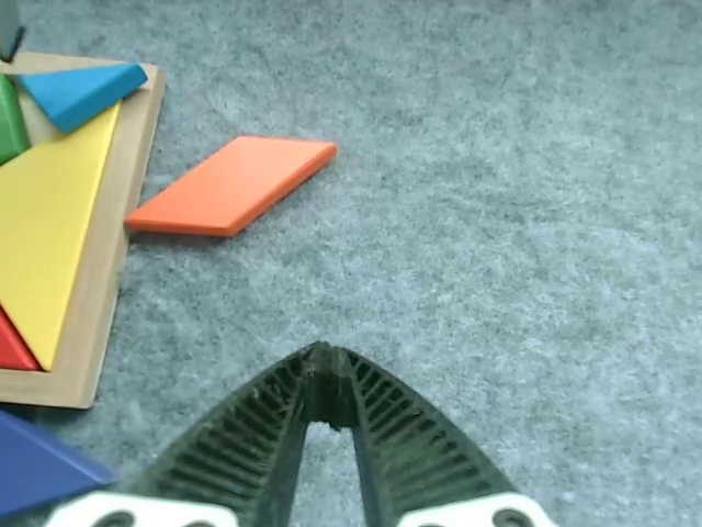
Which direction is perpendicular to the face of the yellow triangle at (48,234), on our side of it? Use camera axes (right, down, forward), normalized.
[0.07, -0.29, -0.96]
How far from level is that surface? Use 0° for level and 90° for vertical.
3°
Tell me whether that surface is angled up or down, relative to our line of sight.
Up
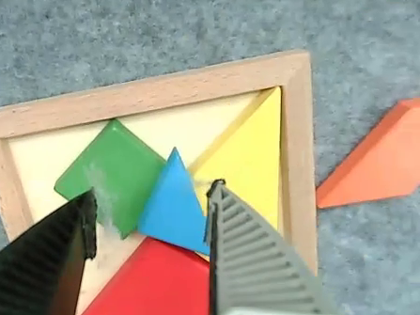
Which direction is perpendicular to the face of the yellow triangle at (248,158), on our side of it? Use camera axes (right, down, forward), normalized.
[0.21, 0.39, -0.89]
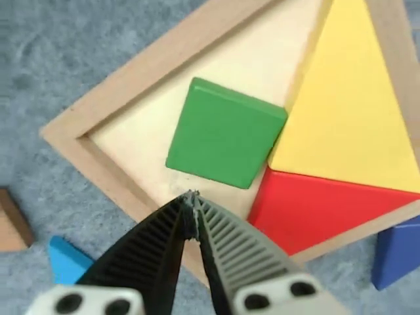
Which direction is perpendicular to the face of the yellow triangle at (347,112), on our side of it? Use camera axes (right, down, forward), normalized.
[0.04, 0.52, -0.85]
